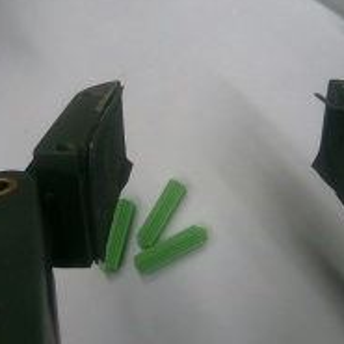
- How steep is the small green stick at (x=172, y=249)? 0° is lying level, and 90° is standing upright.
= 1°
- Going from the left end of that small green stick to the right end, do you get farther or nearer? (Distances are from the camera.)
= Nearer
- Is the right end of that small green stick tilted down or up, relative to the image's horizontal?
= Up
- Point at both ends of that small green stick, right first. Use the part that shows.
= (x=206, y=231) and (x=136, y=267)
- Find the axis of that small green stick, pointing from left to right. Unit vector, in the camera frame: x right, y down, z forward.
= (0.88, -0.46, -0.14)
